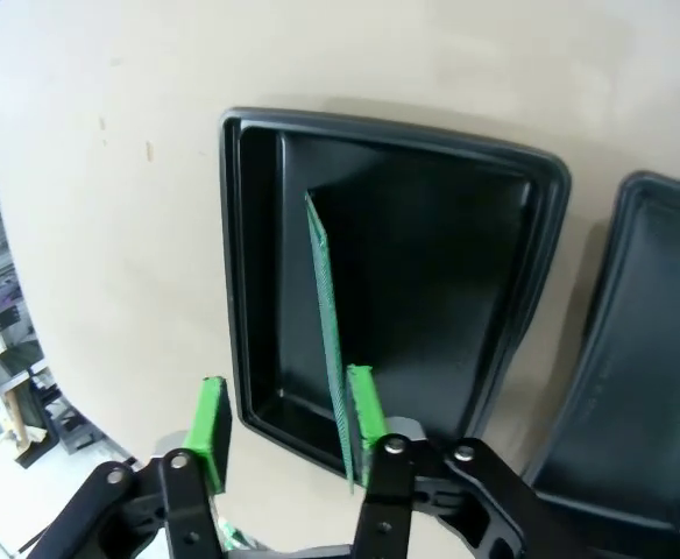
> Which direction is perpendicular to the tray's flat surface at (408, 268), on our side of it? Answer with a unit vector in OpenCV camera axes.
x=-0.45, y=0.39, z=-0.80
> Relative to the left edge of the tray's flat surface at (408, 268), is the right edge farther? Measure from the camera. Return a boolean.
False
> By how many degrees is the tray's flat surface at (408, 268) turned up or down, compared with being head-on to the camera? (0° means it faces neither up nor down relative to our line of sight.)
Down by 23 deg
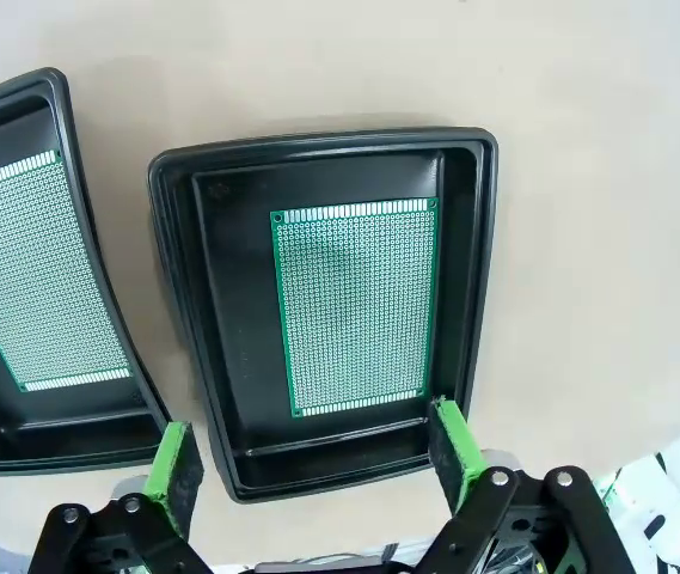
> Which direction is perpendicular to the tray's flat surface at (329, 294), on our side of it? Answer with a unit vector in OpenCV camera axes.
x=0.23, y=0.42, z=-0.88
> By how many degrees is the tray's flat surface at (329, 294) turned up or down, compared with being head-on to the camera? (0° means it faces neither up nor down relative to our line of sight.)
Down by 27 deg
